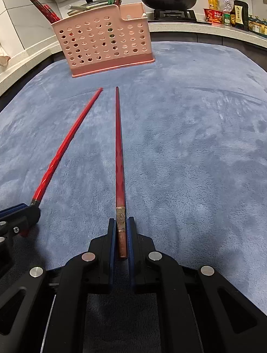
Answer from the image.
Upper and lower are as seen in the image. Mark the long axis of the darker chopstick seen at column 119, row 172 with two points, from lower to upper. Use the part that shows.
column 122, row 259 and column 117, row 86
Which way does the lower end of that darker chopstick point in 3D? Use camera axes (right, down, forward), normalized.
x=0.07, y=0.82, z=-0.56
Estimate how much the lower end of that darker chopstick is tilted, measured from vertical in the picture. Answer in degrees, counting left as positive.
-2
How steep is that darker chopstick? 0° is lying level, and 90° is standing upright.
1 deg
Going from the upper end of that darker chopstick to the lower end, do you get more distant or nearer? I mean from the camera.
Nearer
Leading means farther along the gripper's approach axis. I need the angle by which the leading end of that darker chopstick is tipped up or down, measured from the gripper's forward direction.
43 deg up
